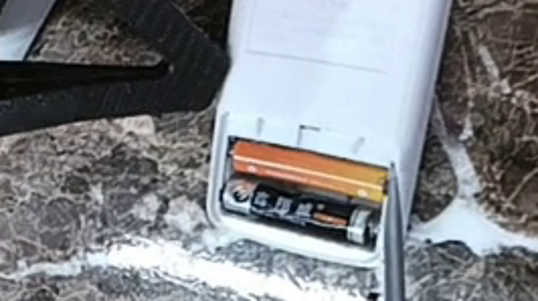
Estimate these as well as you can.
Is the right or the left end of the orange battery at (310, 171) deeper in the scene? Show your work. Ends: right (388, 188); left (231, 155)
Axis, left to right (right, down, forward): (0.90, 0.18, -0.39)
Result: The left end
